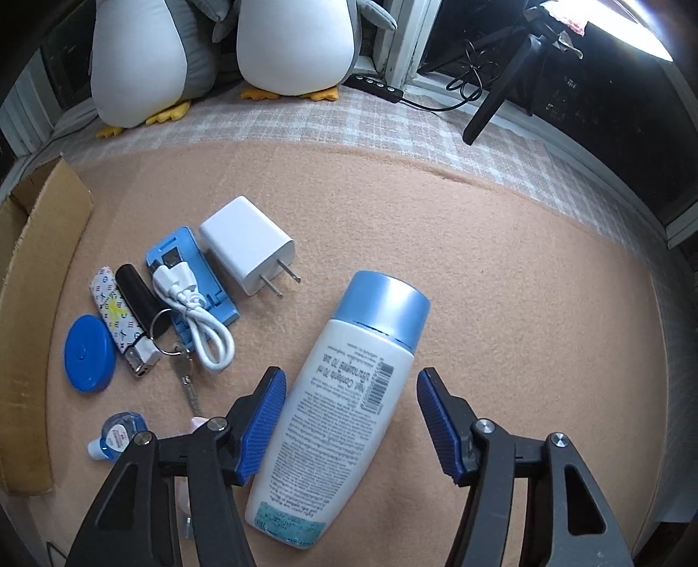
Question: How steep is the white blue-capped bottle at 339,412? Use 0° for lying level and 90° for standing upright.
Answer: 5°

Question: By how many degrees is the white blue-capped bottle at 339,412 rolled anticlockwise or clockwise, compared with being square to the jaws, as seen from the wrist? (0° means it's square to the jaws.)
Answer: 27° clockwise

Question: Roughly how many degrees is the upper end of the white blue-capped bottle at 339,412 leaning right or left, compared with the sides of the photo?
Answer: 24° right

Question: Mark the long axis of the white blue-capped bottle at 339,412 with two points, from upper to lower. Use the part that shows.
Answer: 396,278 and 277,540

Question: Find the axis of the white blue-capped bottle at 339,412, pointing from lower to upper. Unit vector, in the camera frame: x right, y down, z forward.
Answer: [0.40, -0.85, 0.34]

